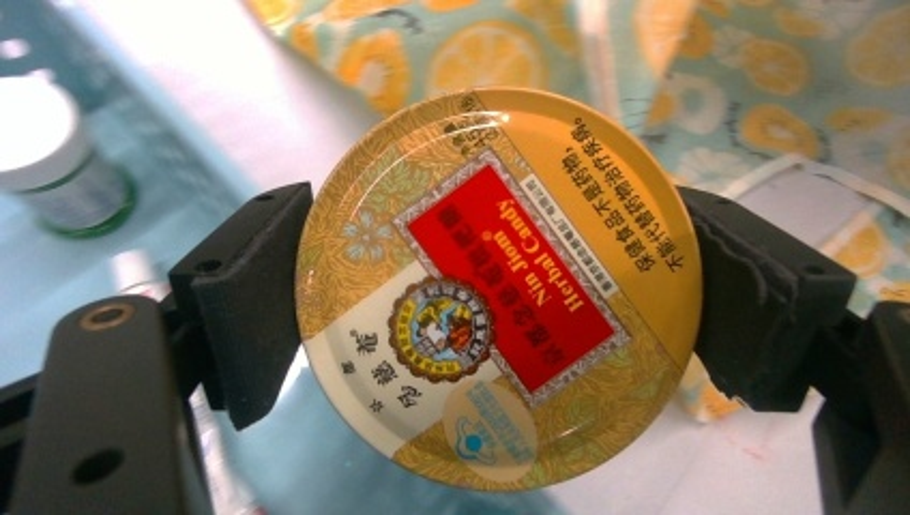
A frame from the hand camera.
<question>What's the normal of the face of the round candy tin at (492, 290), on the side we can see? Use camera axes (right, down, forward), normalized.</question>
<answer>[-0.01, 0.00, -1.00]</answer>
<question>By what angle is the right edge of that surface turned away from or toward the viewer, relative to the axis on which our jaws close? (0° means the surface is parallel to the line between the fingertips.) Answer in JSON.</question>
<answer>{"direction": "toward", "degrees": 1}</answer>
